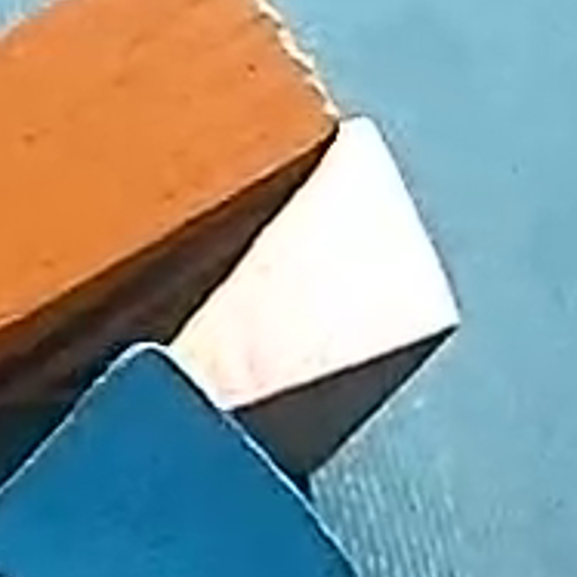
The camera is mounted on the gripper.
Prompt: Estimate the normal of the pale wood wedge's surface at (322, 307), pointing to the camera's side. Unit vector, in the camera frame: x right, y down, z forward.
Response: [-0.05, -0.54, -0.84]

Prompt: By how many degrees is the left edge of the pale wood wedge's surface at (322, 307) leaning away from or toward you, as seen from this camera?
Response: 2 degrees away

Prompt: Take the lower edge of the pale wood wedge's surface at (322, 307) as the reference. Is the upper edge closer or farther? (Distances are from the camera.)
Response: farther

